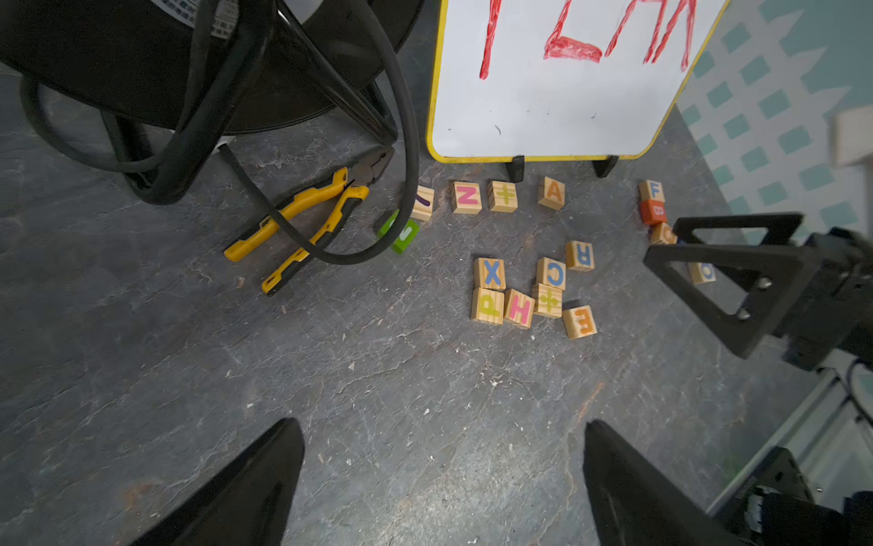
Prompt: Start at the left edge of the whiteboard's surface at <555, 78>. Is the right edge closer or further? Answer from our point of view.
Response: Further.

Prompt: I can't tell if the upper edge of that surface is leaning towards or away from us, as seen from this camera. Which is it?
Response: Towards.

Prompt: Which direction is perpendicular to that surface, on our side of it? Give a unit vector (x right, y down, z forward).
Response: [0.38, 0.63, -0.67]

